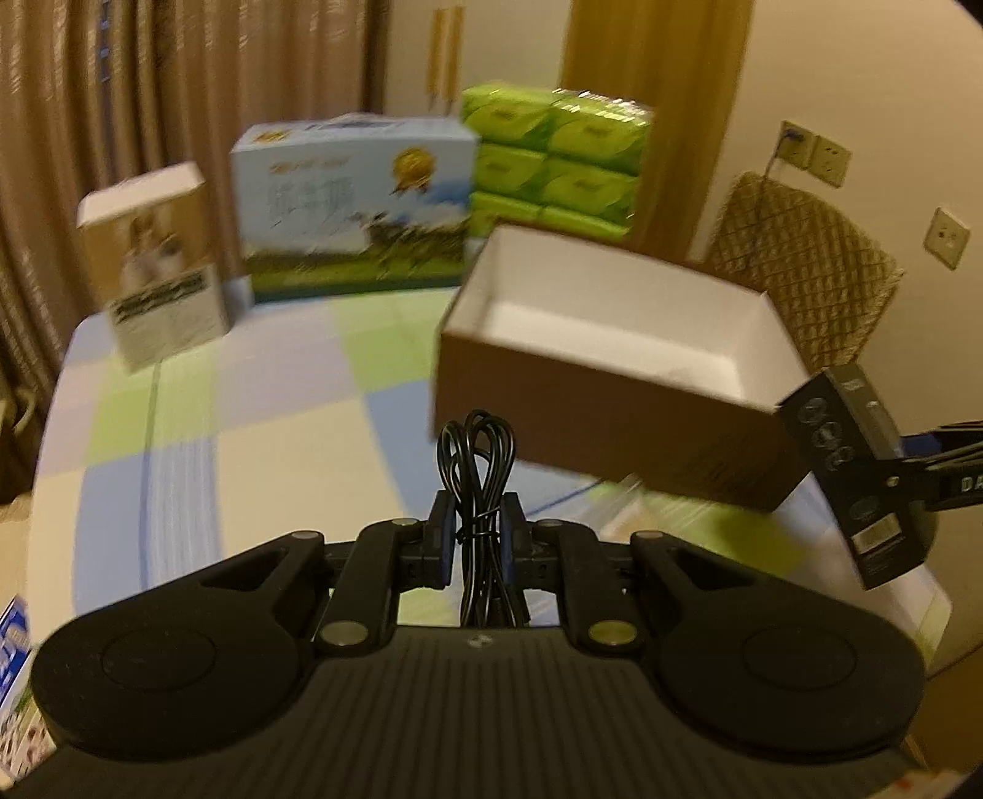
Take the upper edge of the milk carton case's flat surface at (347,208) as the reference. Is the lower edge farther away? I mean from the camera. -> yep
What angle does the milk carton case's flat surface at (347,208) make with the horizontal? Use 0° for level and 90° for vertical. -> 90°
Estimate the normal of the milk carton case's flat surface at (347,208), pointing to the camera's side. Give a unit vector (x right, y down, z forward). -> [0.30, 0.69, -0.66]
